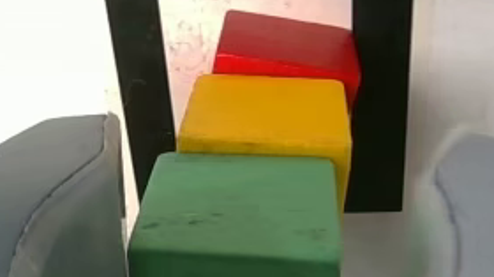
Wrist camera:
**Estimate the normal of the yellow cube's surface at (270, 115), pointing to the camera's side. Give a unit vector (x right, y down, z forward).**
(0.02, -0.89, -0.45)

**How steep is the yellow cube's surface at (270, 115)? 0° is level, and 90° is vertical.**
90 degrees

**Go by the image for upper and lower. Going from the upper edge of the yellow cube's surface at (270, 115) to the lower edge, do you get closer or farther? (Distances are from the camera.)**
Closer

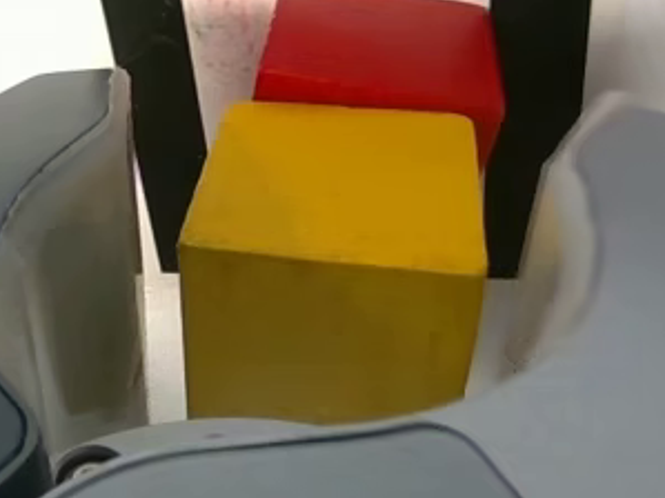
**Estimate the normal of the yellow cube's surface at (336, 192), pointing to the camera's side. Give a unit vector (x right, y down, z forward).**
(0.04, -0.73, -0.68)

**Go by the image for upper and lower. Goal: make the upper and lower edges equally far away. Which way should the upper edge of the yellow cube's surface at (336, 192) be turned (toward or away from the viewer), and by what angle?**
Turn it 51 degrees toward the viewer

